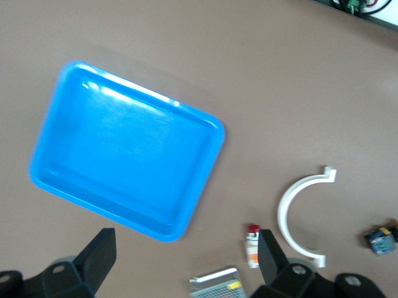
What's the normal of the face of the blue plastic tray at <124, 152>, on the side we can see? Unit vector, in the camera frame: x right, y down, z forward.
(-0.06, 0.09, -0.99)
